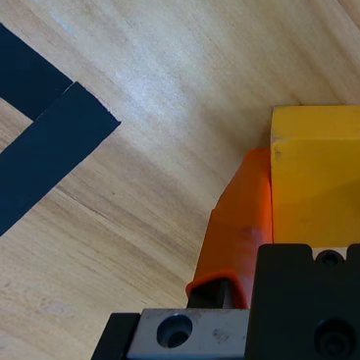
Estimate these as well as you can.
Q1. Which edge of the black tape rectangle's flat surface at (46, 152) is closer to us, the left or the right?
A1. right

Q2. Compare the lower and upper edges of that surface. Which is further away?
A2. lower

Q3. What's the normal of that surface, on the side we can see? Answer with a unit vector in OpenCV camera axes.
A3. x=-0.09, y=0.43, z=-0.90

